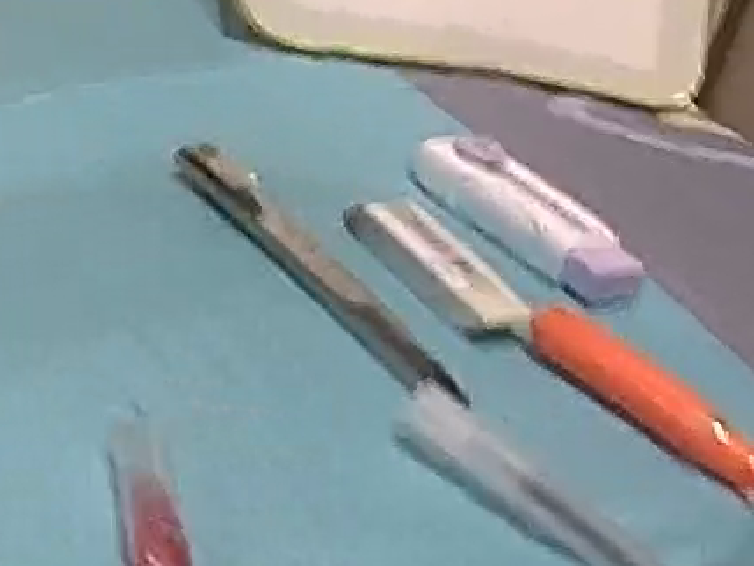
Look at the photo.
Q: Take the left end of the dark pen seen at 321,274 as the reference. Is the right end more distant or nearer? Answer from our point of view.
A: Nearer
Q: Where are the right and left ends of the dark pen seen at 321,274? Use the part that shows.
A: 456,408 and 180,147
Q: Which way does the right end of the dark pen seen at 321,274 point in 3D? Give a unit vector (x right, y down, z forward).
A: [0.53, 0.52, -0.67]
